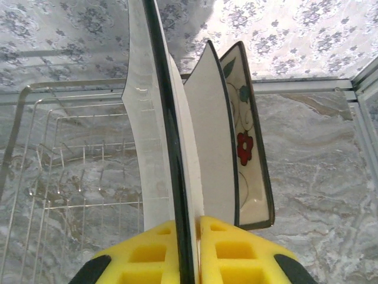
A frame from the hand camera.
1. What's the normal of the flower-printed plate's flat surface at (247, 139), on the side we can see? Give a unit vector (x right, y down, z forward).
x=-0.96, y=-0.04, z=-0.27
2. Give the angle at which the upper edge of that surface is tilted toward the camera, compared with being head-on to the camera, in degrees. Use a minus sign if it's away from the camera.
-6
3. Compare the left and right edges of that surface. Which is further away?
Left.
